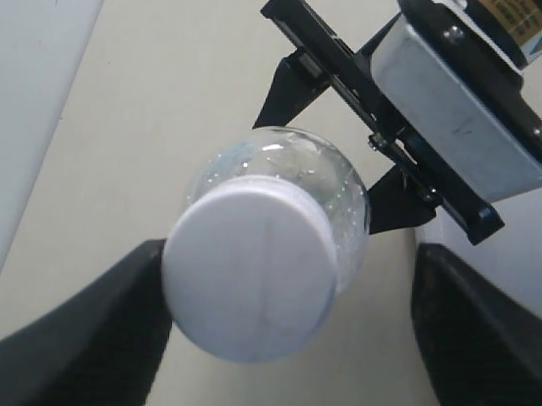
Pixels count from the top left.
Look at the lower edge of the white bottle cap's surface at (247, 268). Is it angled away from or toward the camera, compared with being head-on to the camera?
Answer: away
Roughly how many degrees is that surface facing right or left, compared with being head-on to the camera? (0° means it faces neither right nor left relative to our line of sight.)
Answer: 9° left
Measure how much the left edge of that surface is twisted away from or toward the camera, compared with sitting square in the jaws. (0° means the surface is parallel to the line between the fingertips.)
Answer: 4° away
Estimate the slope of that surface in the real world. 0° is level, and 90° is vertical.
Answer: 22°
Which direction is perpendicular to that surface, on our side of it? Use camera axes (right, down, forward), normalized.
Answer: (-0.11, 0.08, -0.99)
